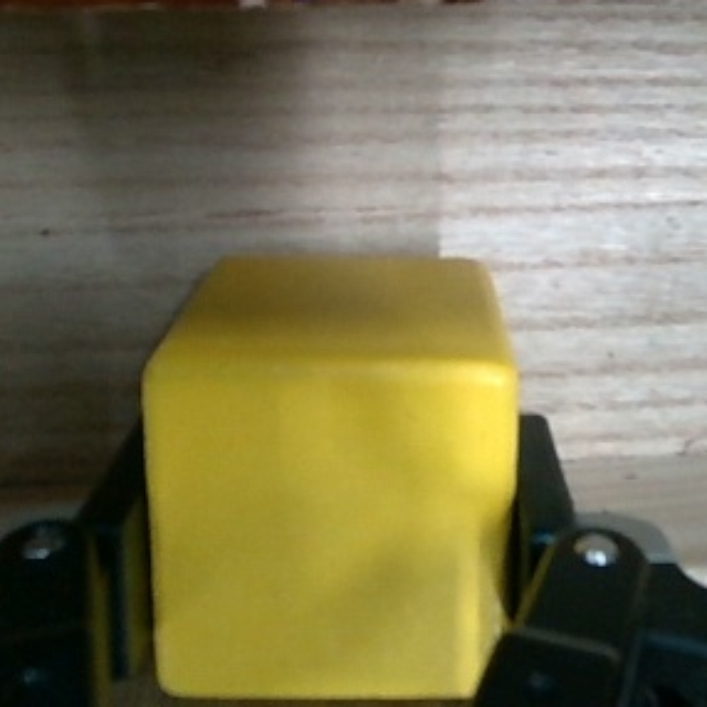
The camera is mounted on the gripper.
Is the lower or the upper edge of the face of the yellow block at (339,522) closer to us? upper
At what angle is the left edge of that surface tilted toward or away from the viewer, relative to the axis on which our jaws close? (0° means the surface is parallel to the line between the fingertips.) toward by 1 degree
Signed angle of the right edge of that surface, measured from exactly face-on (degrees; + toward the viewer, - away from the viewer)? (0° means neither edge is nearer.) 2
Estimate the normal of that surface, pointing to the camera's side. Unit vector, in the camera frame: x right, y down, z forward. [-0.03, 0.33, -0.95]
